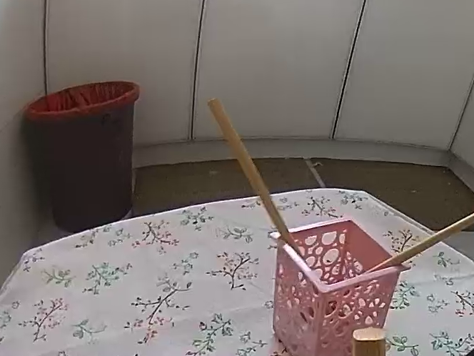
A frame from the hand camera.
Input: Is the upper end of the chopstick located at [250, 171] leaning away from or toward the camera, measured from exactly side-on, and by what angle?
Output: 6 deg toward.
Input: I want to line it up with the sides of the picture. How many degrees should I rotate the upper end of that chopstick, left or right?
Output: Turn it 29 deg right.
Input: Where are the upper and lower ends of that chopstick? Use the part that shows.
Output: [211, 99] and [291, 245]
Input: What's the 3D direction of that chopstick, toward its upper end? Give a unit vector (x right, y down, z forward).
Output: (-0.49, -0.87, -0.10)
